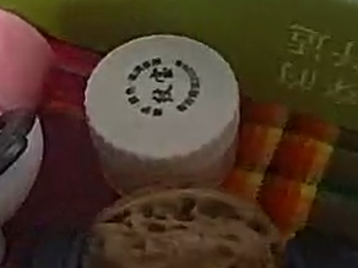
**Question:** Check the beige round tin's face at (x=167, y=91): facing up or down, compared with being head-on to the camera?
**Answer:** Up

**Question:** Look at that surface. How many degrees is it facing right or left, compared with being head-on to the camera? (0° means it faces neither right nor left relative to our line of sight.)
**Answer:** Left by 5 deg

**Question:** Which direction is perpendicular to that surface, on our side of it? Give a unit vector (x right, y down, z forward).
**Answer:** [-0.06, -0.52, -0.85]

